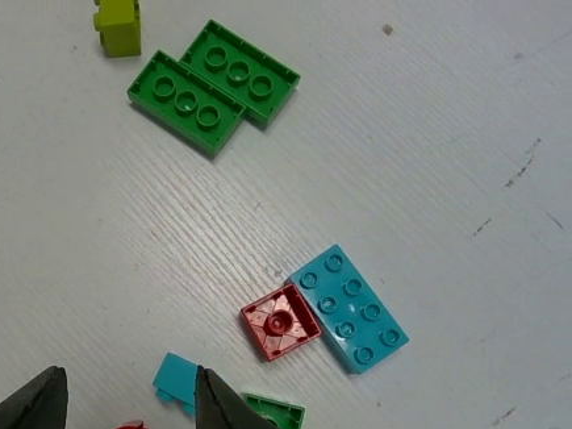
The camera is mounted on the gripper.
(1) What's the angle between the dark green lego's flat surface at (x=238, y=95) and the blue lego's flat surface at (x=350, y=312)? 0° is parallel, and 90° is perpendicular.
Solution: 3°
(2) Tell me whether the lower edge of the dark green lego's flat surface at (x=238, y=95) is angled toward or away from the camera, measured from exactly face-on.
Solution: toward
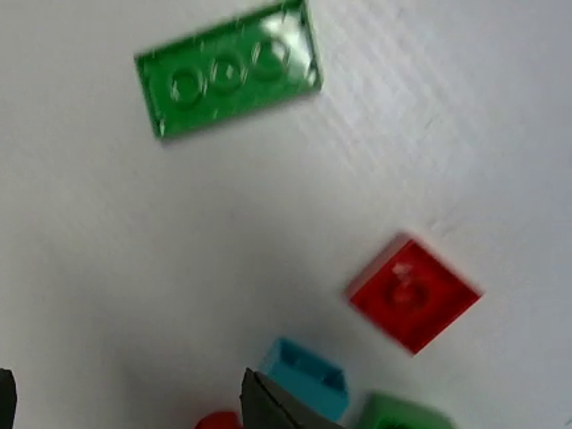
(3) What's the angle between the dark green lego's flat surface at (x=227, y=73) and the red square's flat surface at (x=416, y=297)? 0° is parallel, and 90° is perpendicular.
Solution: 3°
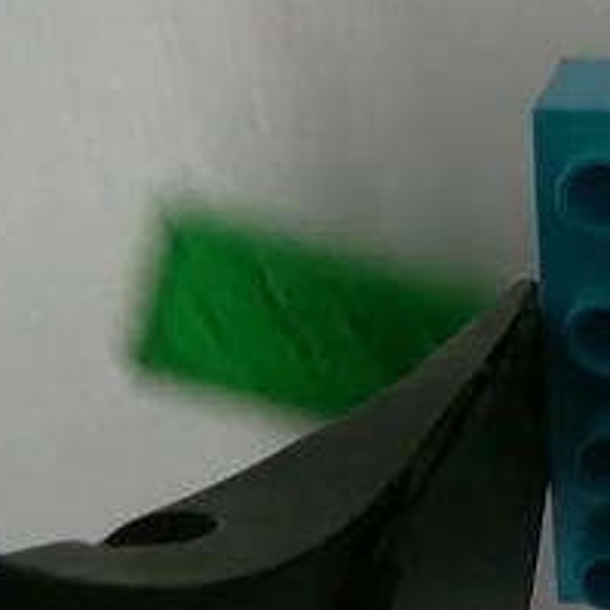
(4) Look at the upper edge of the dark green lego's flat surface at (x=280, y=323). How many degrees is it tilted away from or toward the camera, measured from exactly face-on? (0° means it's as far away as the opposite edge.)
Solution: 11° toward
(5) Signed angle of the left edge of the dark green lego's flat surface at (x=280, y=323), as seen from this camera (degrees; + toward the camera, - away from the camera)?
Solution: -19
